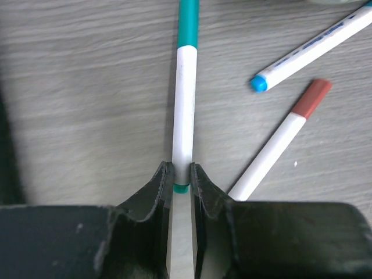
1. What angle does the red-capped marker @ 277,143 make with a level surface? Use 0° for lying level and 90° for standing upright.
0 degrees.
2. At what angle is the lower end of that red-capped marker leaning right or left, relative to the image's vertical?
37 degrees left.
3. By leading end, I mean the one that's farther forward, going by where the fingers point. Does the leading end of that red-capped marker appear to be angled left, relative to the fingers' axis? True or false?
False.
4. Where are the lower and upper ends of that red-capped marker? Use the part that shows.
234,200 and 325,79
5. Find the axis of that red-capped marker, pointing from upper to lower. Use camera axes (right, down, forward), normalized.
x=-0.58, y=0.81, z=0.09
